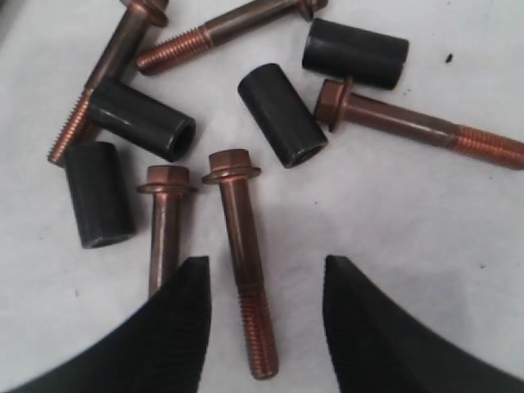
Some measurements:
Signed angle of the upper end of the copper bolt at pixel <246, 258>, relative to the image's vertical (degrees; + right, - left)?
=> -9
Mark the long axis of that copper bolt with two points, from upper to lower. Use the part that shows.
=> <228, 150> and <266, 378>
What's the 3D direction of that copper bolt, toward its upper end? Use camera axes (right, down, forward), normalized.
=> [-0.17, -0.98, 0.04]
